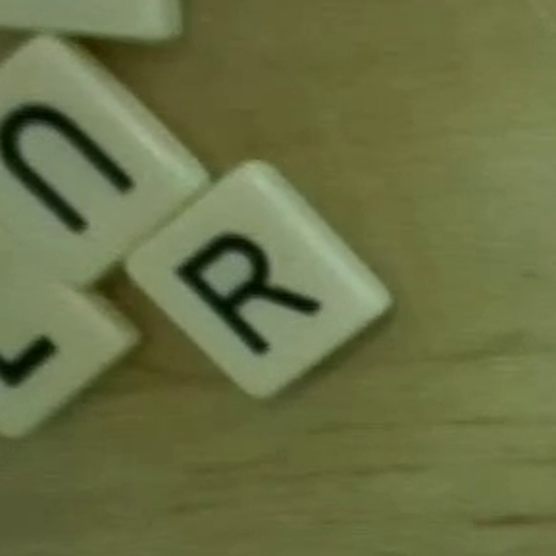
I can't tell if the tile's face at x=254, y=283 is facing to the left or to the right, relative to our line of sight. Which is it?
To the left.
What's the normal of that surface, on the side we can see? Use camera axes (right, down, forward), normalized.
(-0.45, 0.21, -0.87)
